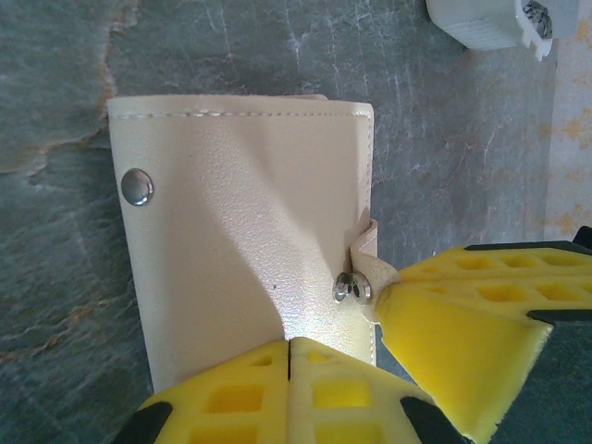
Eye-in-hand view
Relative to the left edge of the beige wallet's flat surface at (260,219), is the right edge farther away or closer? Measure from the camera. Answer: farther away
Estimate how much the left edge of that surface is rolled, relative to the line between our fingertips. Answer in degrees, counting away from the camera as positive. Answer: -44
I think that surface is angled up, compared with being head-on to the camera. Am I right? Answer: nope
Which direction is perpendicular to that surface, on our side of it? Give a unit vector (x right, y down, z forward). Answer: (0.69, 0.13, -0.71)
